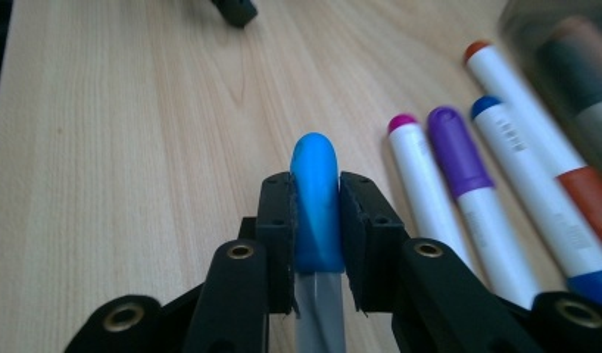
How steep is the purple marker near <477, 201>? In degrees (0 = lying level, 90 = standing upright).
1 deg
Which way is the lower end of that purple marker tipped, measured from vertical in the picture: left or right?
right
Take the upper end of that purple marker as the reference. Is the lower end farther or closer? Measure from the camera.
closer
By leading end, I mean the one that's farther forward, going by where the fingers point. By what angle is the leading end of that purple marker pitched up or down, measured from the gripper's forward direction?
up by 44 deg
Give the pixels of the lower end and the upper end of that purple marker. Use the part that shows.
<526, 308> and <436, 108>
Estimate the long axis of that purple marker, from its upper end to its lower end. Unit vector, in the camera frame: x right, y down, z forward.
(0.15, 0.87, -0.46)
